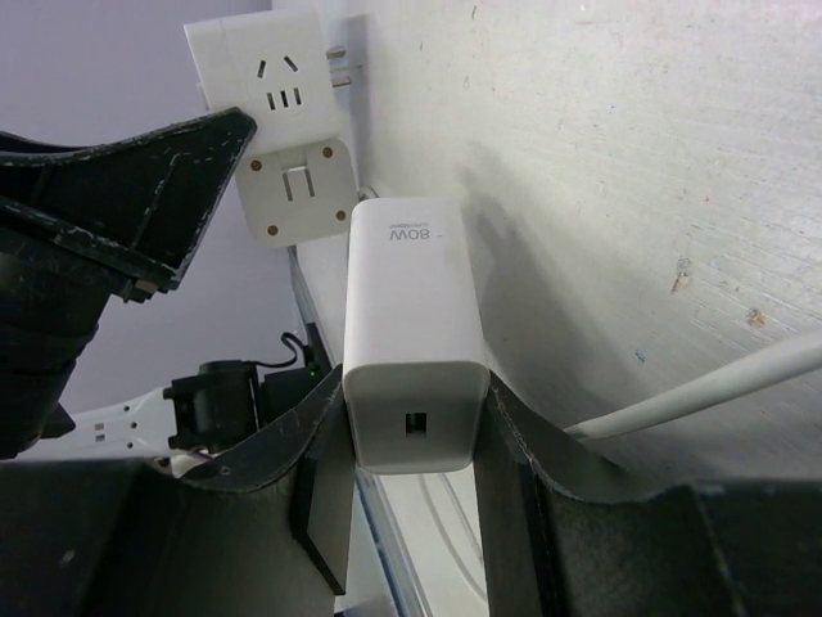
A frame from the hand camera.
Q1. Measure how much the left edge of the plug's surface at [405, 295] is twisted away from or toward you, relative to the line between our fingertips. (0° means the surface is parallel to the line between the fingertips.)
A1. 2° toward

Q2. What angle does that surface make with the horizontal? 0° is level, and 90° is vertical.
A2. 82°

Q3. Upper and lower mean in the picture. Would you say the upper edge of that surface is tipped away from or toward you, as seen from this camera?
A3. away

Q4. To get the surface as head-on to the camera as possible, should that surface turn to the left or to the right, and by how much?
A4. 0°

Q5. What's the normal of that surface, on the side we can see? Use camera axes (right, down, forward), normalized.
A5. x=0.01, y=-0.62, z=-0.78

